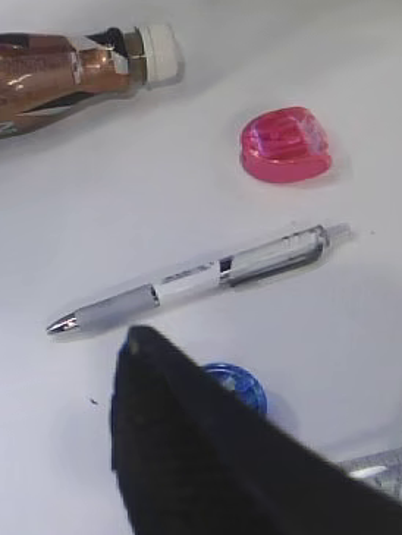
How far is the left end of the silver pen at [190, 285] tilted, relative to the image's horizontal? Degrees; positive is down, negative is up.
18
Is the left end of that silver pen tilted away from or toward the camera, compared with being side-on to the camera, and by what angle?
9 degrees toward the camera
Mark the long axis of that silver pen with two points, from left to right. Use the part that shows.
[47, 332] and [351, 231]
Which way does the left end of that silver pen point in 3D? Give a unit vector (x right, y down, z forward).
x=-0.92, y=0.34, z=-0.18
